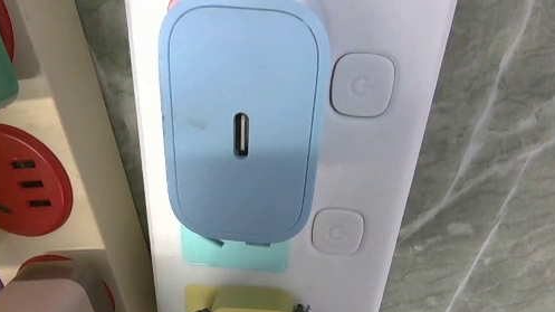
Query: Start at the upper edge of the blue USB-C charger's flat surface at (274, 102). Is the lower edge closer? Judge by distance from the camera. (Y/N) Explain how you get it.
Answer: Normal (right, down, forward): x=-0.07, y=0.32, z=-0.95
Result: N
